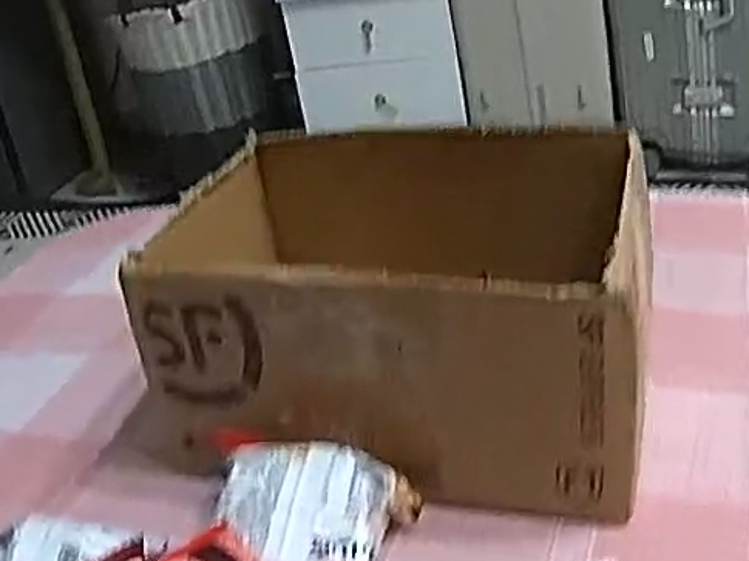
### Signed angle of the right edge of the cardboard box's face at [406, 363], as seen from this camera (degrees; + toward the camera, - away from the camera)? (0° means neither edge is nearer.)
20

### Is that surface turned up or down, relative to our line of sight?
down

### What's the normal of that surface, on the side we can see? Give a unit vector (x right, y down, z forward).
(-0.32, 0.44, -0.84)

